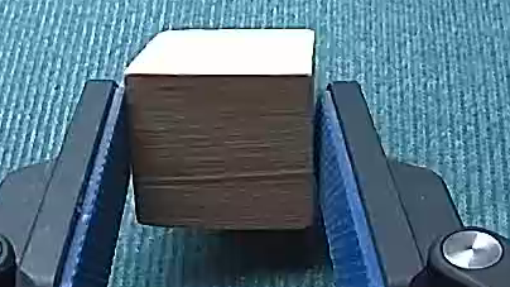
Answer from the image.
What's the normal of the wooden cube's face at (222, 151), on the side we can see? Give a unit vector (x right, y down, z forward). (-0.07, 0.43, -0.90)
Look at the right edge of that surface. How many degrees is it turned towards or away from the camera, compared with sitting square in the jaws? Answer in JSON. {"direction": "towards", "degrees": 6}
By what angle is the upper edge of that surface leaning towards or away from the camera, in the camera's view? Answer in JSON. {"direction": "towards", "degrees": 26}
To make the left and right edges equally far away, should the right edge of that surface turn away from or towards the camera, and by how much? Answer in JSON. {"turn": "away", "degrees": 7}
